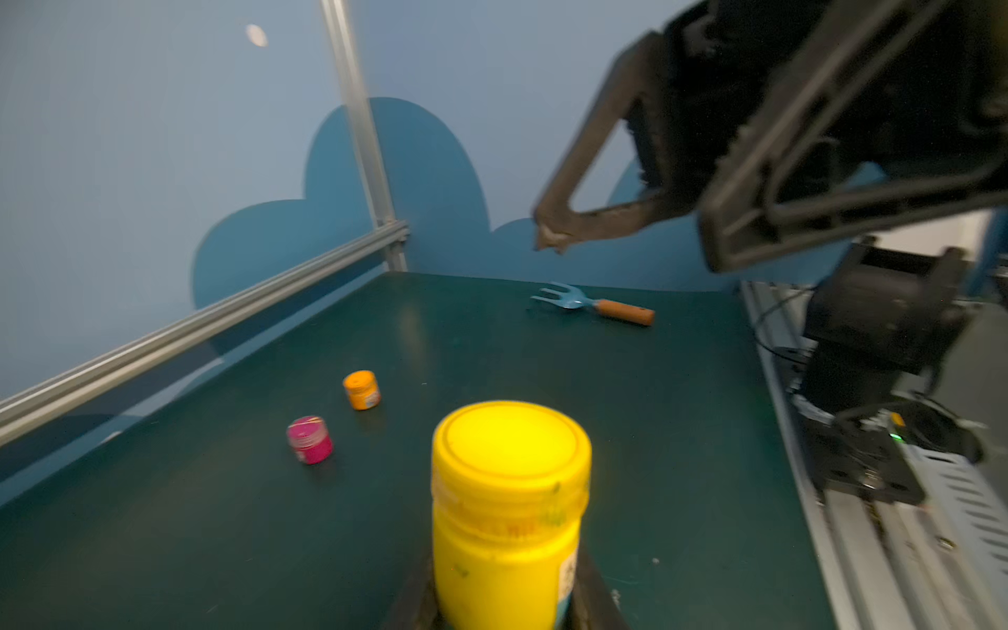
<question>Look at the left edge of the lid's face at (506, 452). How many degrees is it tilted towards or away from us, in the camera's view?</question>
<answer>2° towards</answer>
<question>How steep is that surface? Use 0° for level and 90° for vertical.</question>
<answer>9°</answer>
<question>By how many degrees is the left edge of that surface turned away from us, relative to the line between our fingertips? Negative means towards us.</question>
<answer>-1</answer>
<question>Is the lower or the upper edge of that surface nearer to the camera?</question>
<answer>Lower</answer>
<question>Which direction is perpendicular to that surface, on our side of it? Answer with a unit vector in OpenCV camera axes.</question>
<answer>(0.02, -0.93, -0.36)</answer>
